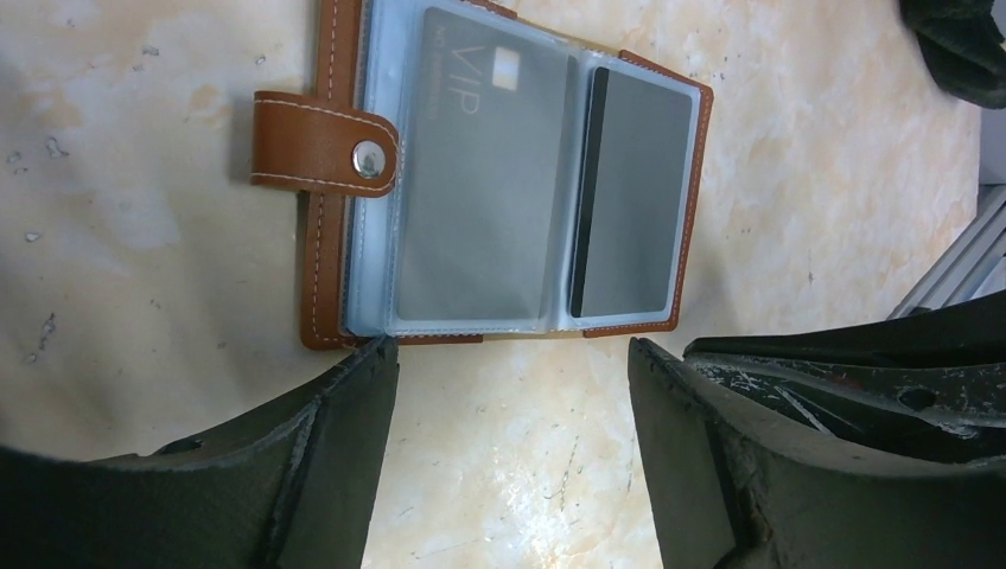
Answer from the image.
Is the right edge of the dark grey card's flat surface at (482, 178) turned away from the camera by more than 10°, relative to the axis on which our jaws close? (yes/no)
yes
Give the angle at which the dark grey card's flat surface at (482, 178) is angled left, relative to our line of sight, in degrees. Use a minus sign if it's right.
-31
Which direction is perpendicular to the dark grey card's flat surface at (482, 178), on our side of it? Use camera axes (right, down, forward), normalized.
x=0.55, y=0.16, z=-0.82
